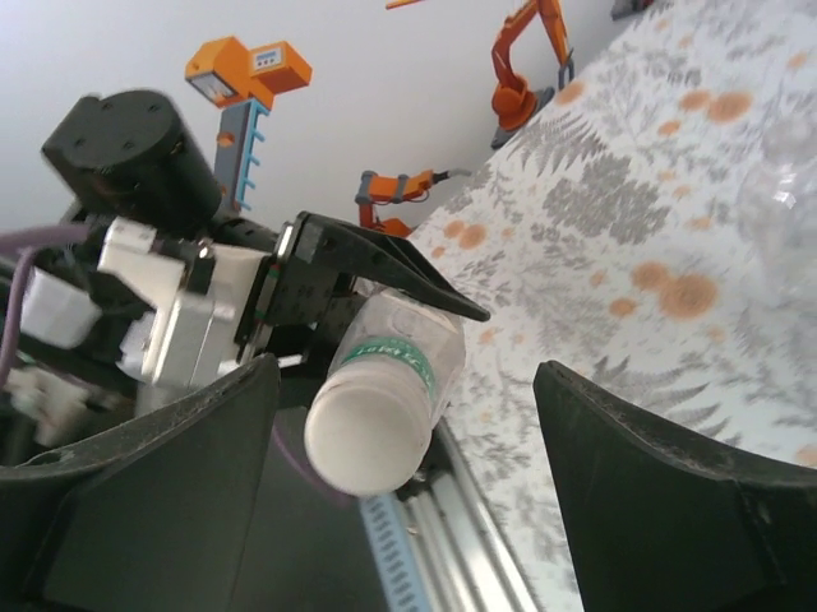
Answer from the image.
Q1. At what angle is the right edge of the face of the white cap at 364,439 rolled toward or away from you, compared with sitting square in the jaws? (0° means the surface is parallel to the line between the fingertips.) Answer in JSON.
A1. {"direction": "away", "degrees": 1}

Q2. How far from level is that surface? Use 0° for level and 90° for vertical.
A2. 54°

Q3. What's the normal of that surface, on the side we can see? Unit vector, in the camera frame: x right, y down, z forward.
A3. [0.01, 0.06, -1.00]

